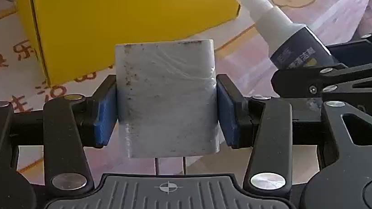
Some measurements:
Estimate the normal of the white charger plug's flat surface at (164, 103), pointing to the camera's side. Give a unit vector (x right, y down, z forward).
x=0.00, y=0.14, z=-0.99
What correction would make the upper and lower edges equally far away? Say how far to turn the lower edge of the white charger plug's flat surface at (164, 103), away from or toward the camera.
turn it 8 deg toward the camera
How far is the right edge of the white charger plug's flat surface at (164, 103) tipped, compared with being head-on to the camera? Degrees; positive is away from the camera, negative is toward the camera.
-4
